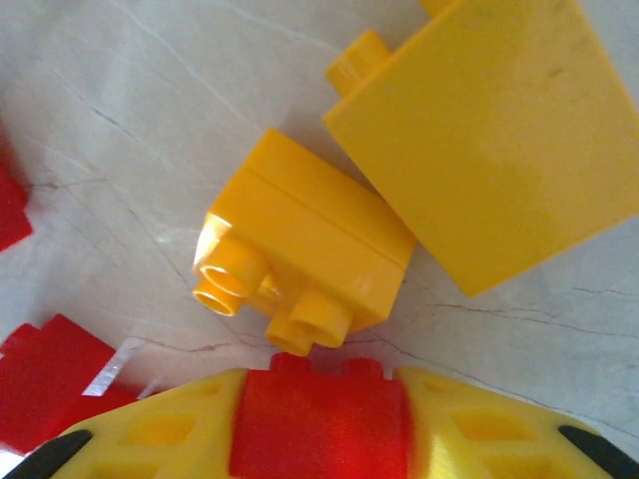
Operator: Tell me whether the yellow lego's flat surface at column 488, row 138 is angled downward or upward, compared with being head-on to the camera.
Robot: down
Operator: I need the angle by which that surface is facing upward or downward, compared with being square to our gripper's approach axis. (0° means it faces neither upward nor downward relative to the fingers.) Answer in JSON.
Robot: {"direction": "down", "degrees": 2}
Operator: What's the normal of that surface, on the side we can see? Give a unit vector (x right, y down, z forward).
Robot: [-0.16, 0.46, -0.87]
